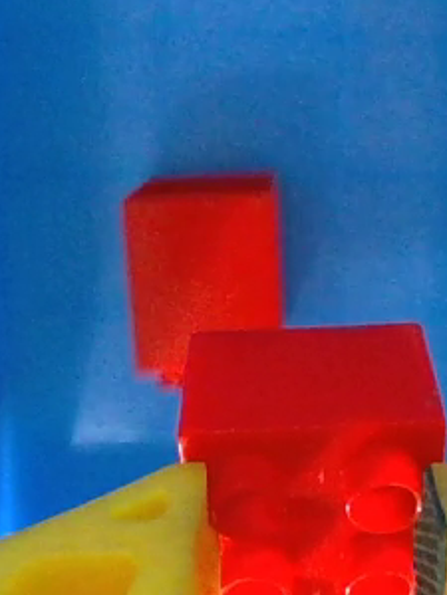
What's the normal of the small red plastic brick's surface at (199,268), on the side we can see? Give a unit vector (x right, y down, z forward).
x=-0.01, y=0.21, z=-0.98
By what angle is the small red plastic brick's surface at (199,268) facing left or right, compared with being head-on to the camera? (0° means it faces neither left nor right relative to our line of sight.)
2 deg left.
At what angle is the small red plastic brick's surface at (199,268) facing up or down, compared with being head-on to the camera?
10 deg down.
